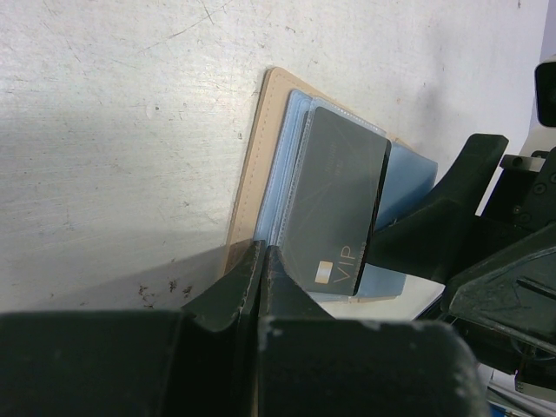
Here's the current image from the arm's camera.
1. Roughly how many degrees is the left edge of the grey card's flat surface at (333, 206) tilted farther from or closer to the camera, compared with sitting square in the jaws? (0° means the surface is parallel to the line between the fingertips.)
38° closer to the camera.
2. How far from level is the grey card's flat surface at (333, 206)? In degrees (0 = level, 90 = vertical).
8°.
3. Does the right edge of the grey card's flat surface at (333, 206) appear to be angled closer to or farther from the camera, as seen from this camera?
Farther from the camera.
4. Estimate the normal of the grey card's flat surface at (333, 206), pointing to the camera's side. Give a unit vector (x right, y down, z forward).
(0.60, 0.16, -0.78)
